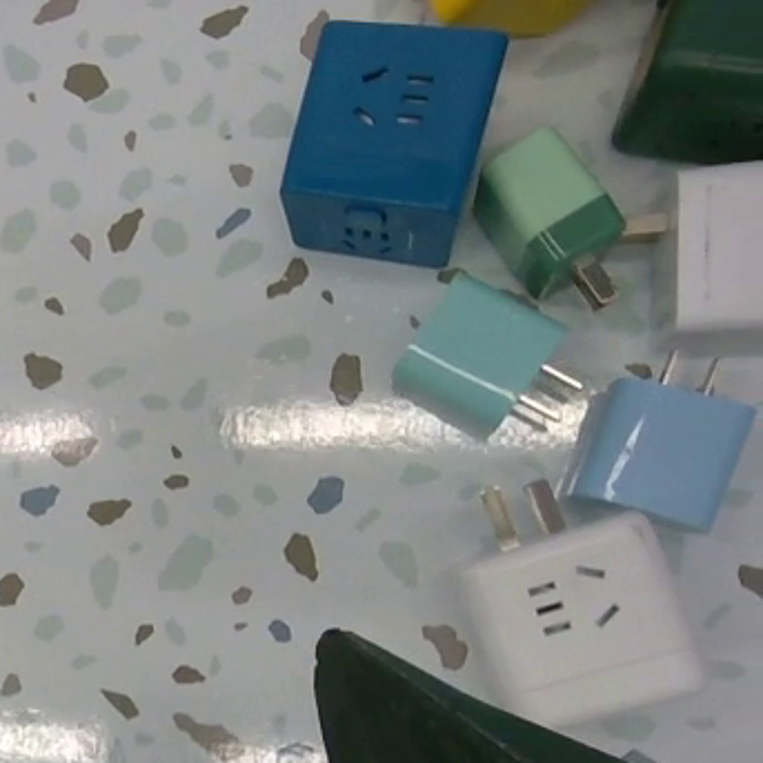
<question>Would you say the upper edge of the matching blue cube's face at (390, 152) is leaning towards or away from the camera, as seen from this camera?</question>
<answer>Away</answer>
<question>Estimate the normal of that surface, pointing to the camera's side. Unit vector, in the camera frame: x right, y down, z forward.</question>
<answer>[-0.01, -0.19, -0.98]</answer>
